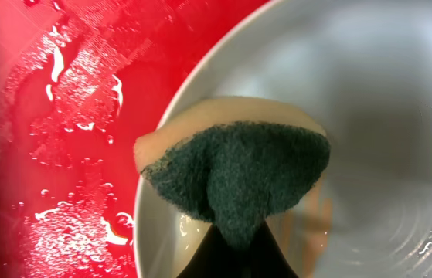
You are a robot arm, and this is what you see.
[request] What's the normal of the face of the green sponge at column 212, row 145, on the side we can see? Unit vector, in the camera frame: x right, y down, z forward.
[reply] x=0.02, y=0.22, z=-0.97
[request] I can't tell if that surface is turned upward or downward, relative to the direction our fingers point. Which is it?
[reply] Up.
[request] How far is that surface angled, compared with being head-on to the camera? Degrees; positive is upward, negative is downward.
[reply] -14
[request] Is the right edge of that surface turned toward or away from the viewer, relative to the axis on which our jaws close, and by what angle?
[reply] 6 degrees away.
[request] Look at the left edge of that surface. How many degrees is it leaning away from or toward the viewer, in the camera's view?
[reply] 0 degrees.
